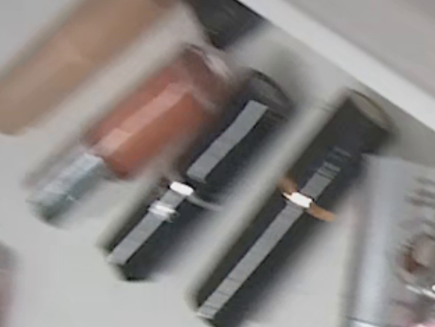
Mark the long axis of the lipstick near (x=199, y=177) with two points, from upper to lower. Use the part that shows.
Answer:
(x=277, y=84) and (x=118, y=273)
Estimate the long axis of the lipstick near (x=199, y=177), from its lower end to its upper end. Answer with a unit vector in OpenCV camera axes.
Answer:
(0.61, -0.69, -0.39)
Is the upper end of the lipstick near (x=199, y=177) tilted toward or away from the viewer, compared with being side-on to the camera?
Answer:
toward
